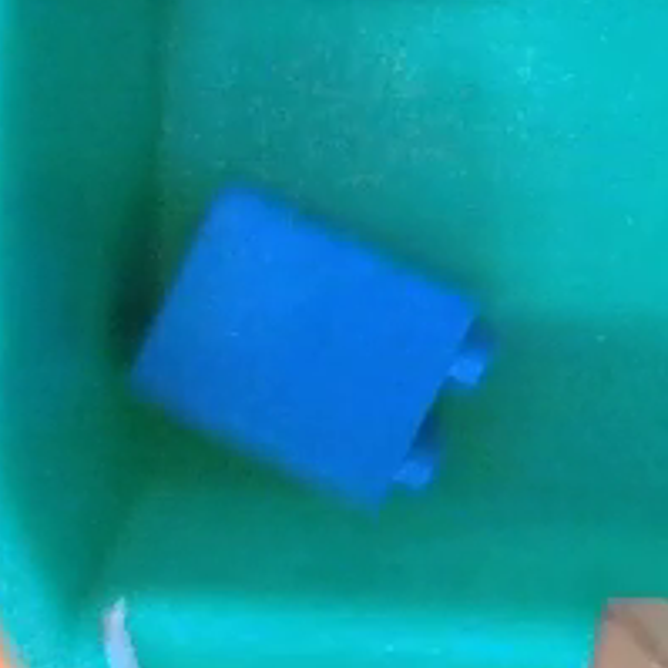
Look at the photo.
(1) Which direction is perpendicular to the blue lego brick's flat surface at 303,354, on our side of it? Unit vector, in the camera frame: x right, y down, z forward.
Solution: (-0.07, 0.05, -1.00)
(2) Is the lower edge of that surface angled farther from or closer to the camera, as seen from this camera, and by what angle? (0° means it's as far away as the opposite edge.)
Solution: 4 degrees farther
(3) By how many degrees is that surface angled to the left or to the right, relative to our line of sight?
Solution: 6 degrees left
